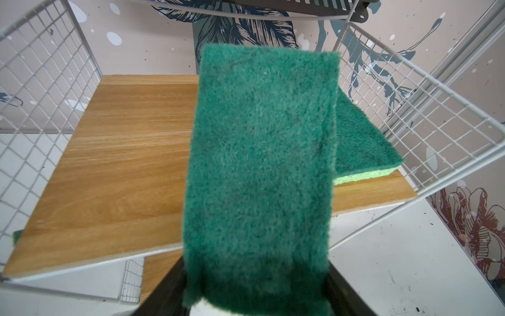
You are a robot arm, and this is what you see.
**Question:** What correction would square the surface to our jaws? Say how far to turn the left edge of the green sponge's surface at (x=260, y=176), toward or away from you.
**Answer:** Turn it toward me by 6 degrees.

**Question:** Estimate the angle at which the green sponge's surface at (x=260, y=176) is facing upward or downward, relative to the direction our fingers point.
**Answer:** Up by 33 degrees.

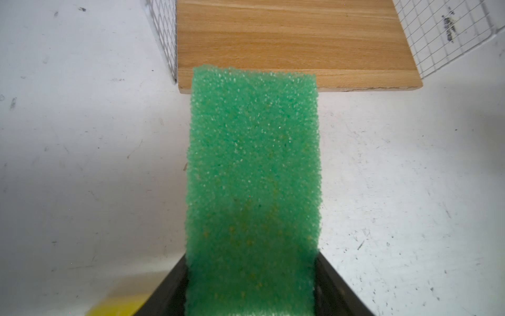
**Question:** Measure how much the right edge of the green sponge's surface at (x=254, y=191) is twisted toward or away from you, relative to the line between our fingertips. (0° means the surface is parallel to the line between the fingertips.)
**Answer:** Away by 8 degrees.

